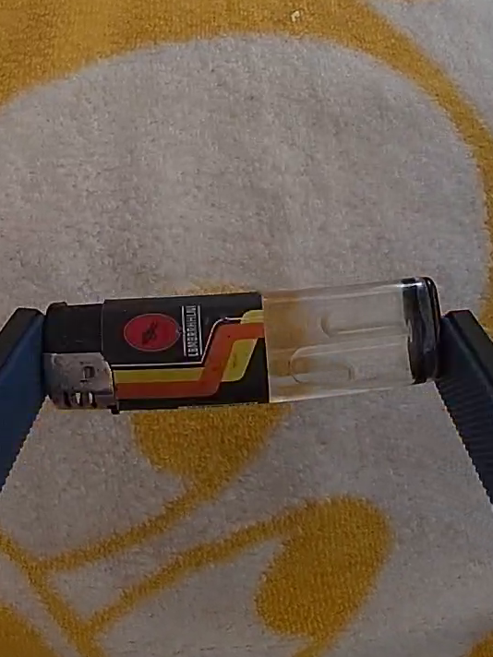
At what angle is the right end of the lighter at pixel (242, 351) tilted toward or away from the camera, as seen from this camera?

Away by 2°.

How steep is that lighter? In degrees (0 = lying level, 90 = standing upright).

3°.

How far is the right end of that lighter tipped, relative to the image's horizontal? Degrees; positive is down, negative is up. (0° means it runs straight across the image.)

-5

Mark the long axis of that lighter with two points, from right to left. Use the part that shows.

(441, 325) and (43, 360)

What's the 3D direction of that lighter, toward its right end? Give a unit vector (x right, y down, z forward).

[1.00, -0.09, 0.04]

